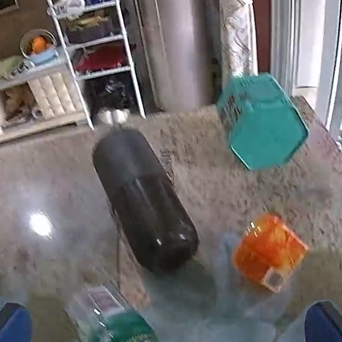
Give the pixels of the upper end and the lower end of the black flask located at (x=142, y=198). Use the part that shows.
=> (x=108, y=126) and (x=177, y=270)
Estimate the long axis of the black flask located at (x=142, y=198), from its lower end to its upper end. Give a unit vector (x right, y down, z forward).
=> [-0.40, -0.70, 0.58]
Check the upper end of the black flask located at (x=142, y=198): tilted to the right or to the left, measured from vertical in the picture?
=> left
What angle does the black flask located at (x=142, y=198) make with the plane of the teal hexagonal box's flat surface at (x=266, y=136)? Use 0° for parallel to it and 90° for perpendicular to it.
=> 71 deg
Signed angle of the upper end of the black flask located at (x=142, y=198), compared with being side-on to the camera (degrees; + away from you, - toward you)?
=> 36
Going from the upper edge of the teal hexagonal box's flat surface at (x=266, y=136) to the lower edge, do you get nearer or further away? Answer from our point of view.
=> further away
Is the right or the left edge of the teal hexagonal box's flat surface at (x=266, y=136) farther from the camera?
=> right
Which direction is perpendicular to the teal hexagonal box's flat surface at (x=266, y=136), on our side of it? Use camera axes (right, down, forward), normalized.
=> [0.12, 0.66, -0.74]
